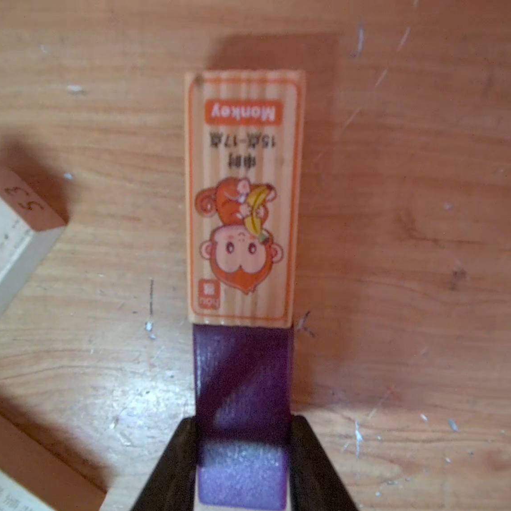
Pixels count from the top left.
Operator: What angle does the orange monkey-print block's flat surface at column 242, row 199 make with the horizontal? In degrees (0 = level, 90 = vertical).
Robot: 1°.
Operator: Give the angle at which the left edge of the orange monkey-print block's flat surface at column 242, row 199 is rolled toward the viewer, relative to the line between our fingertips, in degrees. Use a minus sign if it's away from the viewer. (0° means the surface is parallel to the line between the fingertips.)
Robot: -5
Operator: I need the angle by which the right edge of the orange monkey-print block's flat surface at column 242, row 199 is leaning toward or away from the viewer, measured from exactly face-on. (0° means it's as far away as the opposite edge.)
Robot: Toward the viewer by 6°.
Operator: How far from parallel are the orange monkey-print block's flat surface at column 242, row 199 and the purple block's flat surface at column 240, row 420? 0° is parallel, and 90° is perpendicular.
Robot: 2°.
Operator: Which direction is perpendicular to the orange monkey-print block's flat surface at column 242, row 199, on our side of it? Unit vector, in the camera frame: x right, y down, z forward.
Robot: [-0.06, 0.19, -0.98]
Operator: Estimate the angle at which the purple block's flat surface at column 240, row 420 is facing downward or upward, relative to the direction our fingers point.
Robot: Upward by 15°.
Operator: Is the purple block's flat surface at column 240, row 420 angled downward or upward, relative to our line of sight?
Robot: Downward.
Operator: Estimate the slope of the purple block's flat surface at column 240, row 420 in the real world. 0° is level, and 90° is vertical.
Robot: 2°.
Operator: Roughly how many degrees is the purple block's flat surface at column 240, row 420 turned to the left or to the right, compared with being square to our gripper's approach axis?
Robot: To the left by 4°.
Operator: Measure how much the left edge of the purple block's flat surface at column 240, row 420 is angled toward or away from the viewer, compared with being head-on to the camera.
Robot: Away from the viewer by 6°.
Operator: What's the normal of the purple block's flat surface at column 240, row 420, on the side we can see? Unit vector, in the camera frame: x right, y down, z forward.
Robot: [-0.04, 0.17, -0.98]
